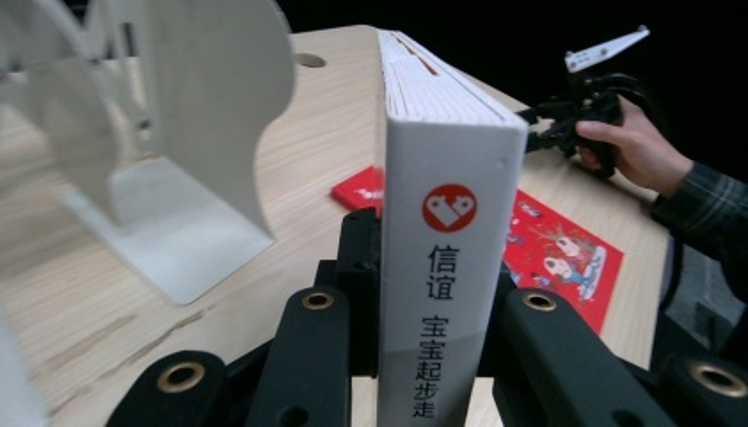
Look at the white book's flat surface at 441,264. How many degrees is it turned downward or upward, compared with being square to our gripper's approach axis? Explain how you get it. Normal (right, down, forward): x=-0.02, y=0.45, z=-0.89
Fingers: x=-0.01, y=-0.30, z=0.95
Result: 9° down
